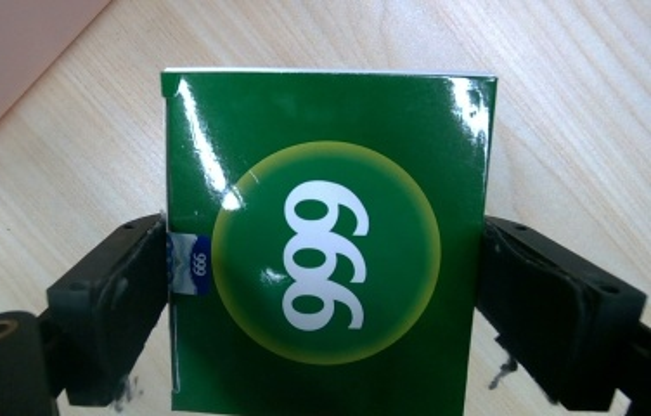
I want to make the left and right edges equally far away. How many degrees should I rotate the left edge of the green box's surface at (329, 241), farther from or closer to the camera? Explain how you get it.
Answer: Normal (right, down, forward): x=0.10, y=0.15, z=-0.98
Result: turn it 7 degrees farther from the camera
